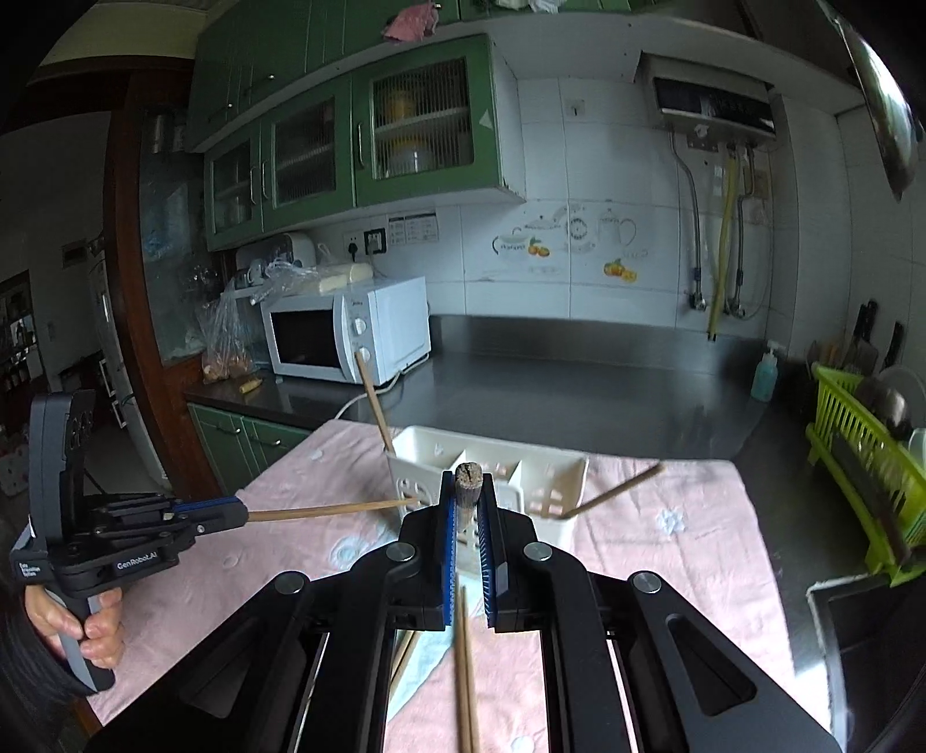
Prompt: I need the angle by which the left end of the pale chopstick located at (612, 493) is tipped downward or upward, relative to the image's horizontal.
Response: 28 degrees down.

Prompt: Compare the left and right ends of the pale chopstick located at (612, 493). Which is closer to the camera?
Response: Right.

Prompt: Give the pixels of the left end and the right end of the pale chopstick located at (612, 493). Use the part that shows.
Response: (560, 519) and (663, 464)

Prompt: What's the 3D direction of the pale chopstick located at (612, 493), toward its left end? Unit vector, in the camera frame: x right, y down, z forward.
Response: (-0.27, 0.56, 0.78)

